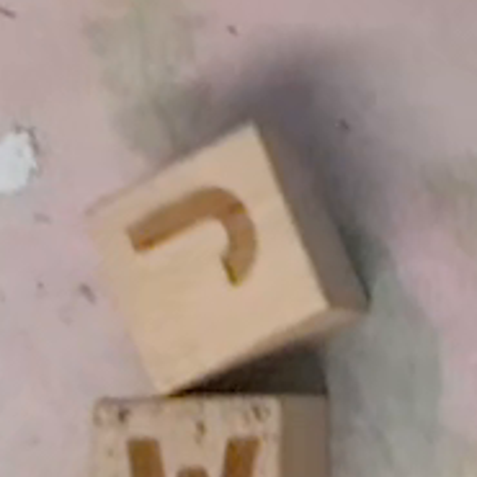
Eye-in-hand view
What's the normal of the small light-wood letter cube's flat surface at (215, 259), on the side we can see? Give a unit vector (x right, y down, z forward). [-0.25, -0.07, -0.97]
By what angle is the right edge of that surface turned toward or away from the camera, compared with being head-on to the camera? 15° toward the camera
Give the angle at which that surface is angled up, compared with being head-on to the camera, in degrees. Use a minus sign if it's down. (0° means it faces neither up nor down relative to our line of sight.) 4
